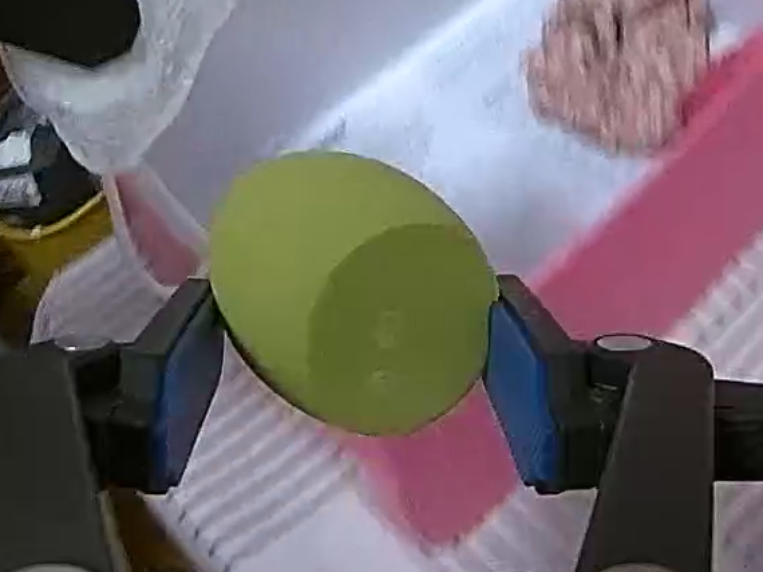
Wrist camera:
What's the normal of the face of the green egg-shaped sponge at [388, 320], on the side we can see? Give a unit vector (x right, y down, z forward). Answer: (0.36, 0.24, -0.90)
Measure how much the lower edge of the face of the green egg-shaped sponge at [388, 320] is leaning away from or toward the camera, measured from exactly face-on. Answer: away from the camera by 17 degrees
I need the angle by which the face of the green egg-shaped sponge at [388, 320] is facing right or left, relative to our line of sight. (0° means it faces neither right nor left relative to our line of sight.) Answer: right by 22 degrees
